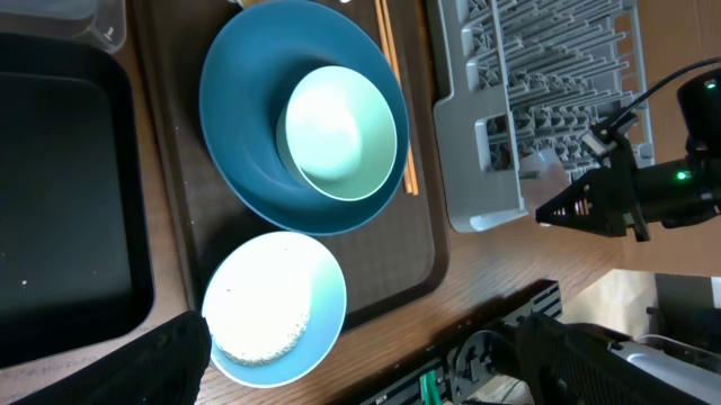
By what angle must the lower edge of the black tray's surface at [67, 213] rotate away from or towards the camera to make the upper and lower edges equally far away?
Turn it away from the camera by 1 degree.
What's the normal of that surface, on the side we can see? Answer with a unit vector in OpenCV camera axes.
x=0.59, y=-0.05, z=-0.81
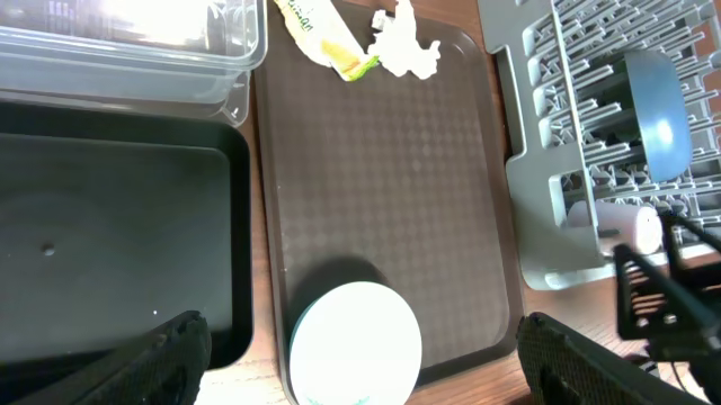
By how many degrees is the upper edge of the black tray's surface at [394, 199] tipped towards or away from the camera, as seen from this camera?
Away by 11 degrees.
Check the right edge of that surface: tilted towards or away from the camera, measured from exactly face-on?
Away.
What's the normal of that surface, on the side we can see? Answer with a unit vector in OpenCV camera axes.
x=0.44, y=-0.16, z=-0.88
